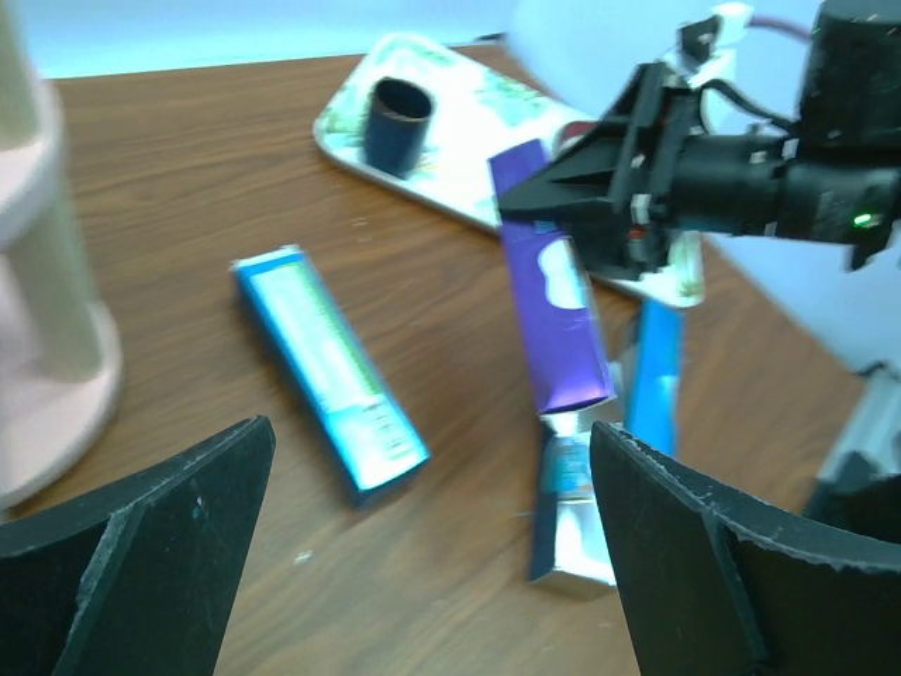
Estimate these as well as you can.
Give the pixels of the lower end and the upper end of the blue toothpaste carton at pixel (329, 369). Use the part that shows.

(398, 484) and (258, 250)

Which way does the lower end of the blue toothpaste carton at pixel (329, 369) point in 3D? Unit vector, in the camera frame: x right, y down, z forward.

(0.54, 0.77, -0.34)

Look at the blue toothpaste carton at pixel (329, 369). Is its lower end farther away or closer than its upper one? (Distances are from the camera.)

closer

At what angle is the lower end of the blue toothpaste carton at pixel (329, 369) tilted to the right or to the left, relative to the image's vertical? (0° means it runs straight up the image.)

right by 31 degrees

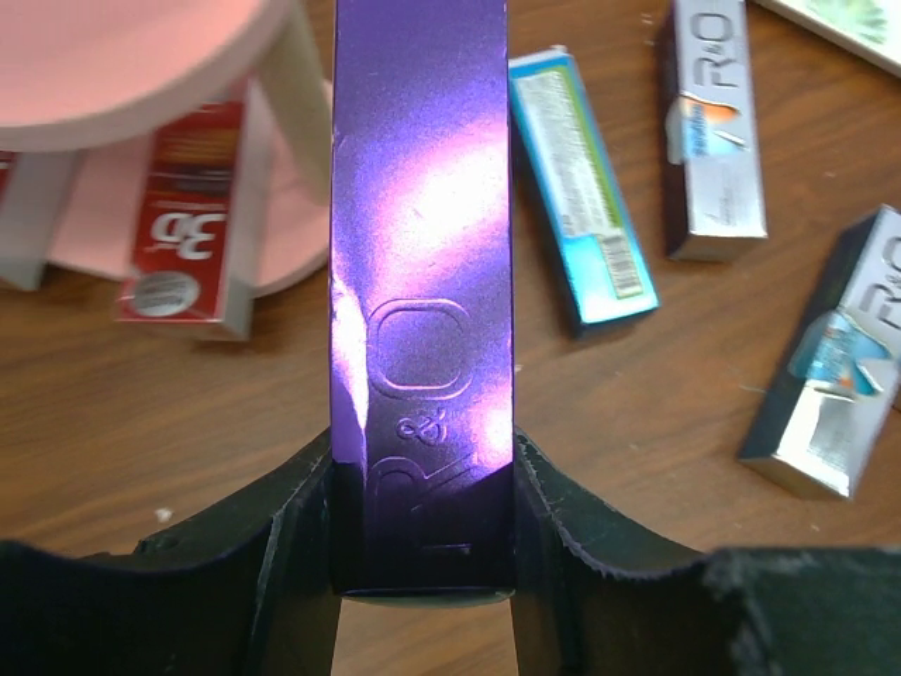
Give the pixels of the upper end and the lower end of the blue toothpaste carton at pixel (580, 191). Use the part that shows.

(533, 50) and (622, 321)

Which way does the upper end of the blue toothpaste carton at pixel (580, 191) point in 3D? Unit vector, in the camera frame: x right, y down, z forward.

(-0.23, -0.94, 0.24)

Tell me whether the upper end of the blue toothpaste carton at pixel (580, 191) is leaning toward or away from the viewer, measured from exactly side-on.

away

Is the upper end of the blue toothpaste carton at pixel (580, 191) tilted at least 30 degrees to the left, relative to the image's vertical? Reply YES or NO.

NO

